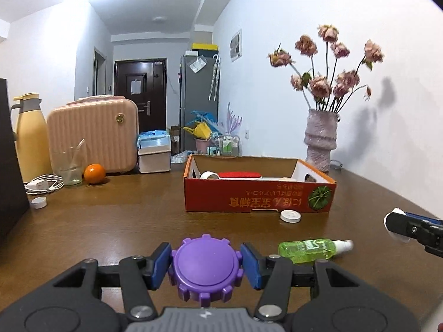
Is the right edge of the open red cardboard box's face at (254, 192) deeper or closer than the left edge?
Deeper
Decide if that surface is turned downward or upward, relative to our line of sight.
Downward
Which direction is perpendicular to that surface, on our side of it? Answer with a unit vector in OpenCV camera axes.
(0.08, 0.32, -0.94)
